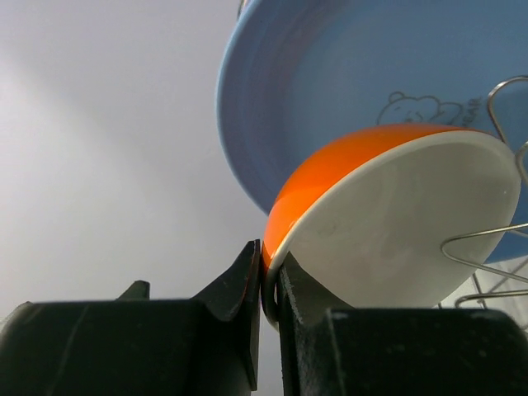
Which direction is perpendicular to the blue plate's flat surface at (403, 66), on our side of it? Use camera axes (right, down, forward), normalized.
x=-0.26, y=0.84, z=-0.48

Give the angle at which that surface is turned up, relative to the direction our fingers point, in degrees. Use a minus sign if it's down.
-10

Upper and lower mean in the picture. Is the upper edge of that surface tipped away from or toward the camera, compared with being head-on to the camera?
toward the camera

